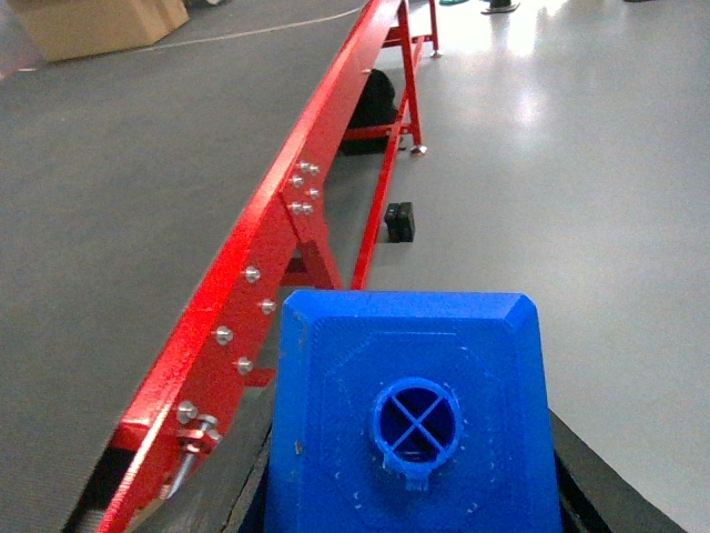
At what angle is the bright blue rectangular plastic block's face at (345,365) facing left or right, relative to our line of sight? Left by 3 degrees.
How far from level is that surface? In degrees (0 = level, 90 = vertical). 39 degrees.
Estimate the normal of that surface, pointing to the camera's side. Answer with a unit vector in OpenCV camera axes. [-0.03, -0.18, -0.98]
